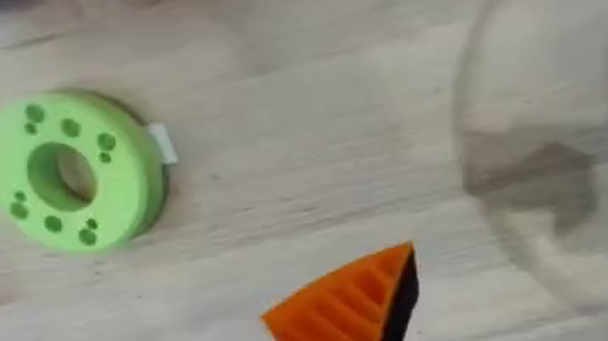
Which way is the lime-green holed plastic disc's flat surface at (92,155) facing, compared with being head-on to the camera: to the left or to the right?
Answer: Left.
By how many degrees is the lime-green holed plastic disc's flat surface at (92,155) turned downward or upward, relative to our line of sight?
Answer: 13 degrees down.
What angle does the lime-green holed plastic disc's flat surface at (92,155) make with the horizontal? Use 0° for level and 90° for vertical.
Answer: 1 degree.
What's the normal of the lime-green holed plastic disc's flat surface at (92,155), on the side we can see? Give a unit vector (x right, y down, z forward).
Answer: (-0.39, 0.19, -0.90)
